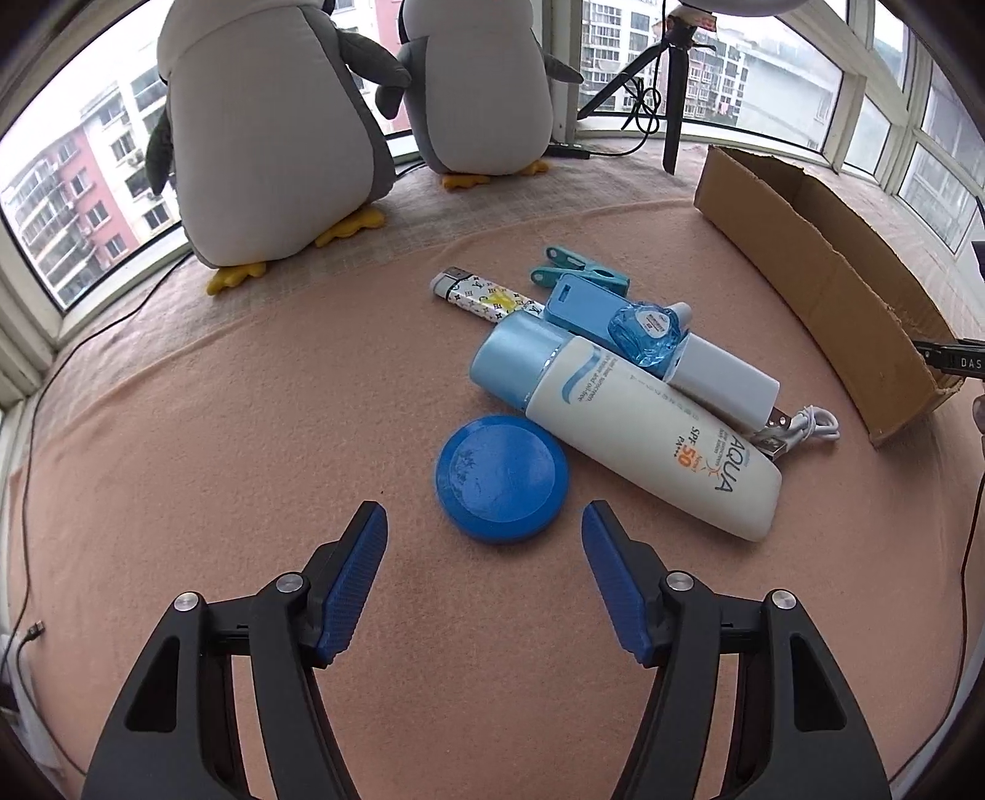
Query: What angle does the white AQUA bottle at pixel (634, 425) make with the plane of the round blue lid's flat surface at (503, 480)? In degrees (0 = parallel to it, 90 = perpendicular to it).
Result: 1 degree.
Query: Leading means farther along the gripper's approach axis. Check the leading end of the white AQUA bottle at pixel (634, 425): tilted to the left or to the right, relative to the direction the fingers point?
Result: Left.
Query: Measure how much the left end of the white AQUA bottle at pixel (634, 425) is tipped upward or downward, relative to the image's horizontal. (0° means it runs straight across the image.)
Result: 31 degrees up.
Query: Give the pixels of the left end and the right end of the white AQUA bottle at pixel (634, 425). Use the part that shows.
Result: (483, 340) and (777, 516)
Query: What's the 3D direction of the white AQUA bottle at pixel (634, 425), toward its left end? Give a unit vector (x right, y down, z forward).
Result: [-0.82, -0.49, 0.29]
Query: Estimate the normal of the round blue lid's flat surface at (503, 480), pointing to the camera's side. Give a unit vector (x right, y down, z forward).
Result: [-0.06, -0.47, -0.88]
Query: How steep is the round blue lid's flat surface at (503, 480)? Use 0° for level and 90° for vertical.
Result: 6 degrees.
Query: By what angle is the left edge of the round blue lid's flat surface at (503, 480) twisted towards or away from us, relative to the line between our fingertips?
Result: 5 degrees away.
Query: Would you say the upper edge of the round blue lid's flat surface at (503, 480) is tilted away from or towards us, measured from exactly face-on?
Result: Away.
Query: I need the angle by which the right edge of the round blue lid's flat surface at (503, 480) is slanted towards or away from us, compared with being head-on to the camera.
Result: 2 degrees towards.
